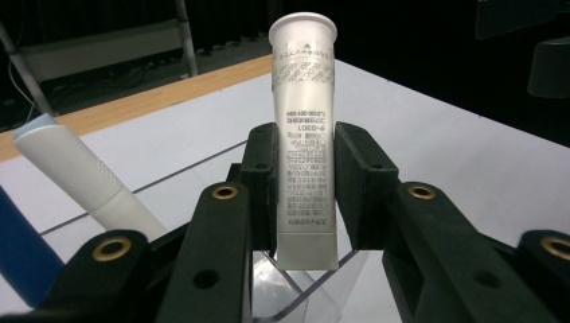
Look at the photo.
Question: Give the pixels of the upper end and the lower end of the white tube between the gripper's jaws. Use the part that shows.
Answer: 301,12 and 310,269

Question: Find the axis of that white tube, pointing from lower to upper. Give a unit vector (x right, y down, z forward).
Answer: x=-0.03, y=-1.00, z=0.09

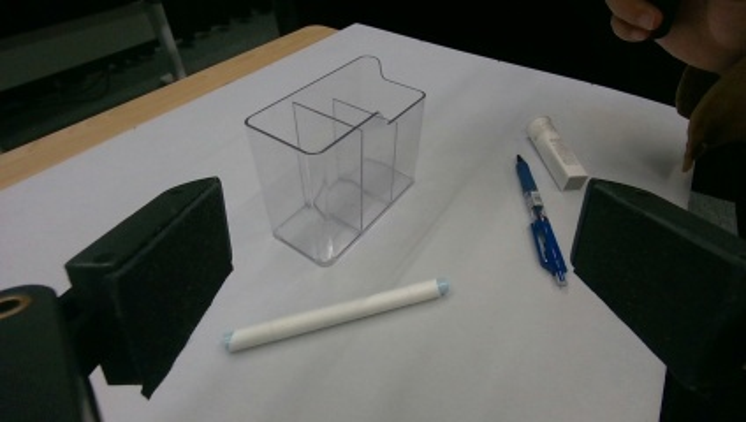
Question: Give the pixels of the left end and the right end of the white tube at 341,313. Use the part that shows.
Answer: 224,343 and 449,284

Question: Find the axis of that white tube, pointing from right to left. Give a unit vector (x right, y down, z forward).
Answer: x=-0.96, y=0.20, z=-0.21

